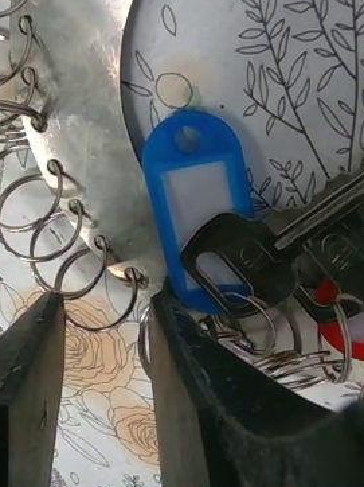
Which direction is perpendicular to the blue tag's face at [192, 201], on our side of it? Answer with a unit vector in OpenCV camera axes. [-0.19, 0.38, -0.90]
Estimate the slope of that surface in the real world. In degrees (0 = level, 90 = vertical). 11°
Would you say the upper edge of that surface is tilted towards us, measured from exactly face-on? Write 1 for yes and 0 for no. 1
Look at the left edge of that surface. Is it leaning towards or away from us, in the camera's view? Away
